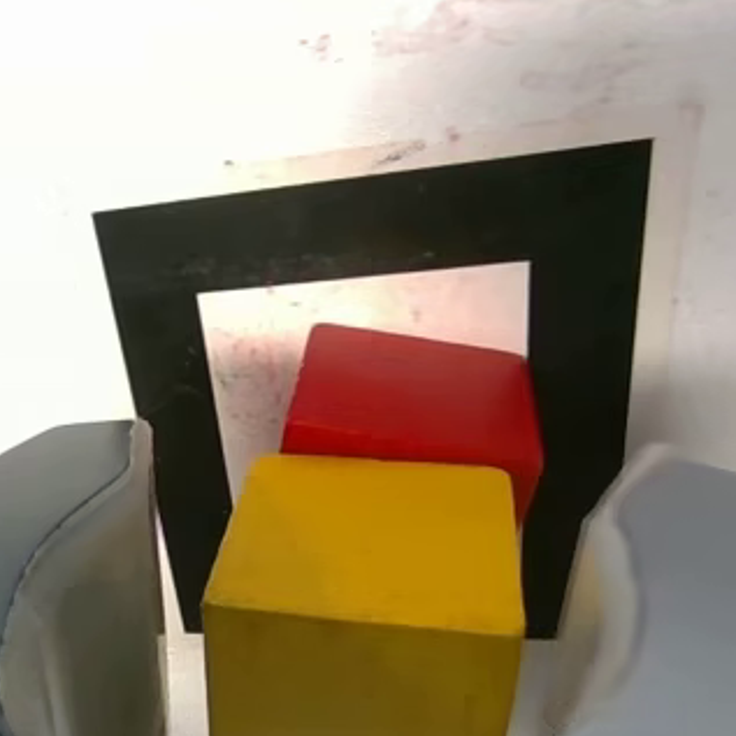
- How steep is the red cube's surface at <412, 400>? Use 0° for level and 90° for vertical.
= 87 degrees
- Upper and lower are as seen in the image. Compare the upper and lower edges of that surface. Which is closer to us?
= lower
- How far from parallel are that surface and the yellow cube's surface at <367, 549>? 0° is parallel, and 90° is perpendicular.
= 7 degrees
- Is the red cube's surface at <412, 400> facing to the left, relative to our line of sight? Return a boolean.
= false
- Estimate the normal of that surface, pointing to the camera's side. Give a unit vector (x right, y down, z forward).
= (0.14, -0.88, -0.46)
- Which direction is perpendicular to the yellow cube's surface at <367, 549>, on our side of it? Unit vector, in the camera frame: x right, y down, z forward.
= (0.02, -0.88, -0.47)
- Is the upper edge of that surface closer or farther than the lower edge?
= farther
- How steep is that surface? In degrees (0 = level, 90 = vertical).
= 87 degrees
